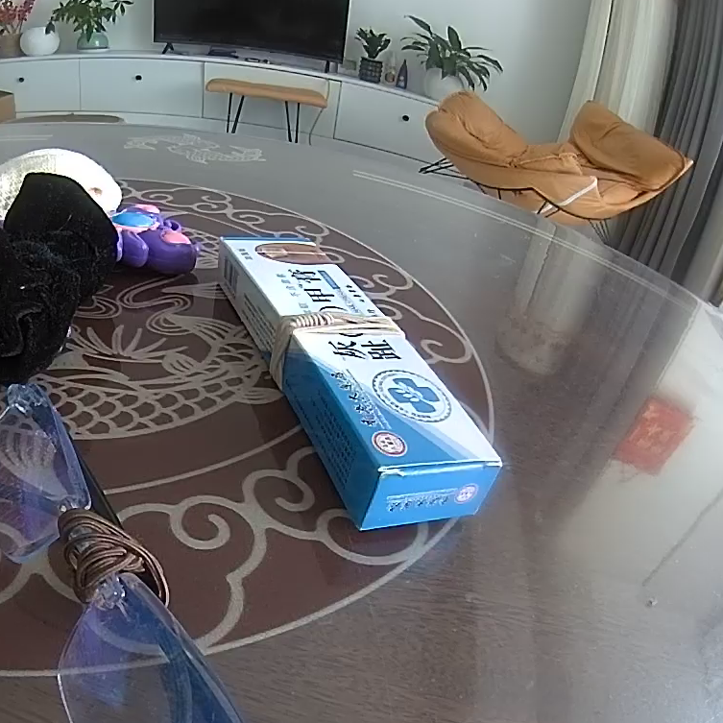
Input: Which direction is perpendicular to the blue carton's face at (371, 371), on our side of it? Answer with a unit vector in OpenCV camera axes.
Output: x=0.25, y=-0.83, z=-0.50
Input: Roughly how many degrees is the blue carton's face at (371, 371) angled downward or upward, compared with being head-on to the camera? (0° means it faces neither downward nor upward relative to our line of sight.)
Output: upward by 58 degrees
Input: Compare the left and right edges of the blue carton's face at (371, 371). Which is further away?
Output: the right edge
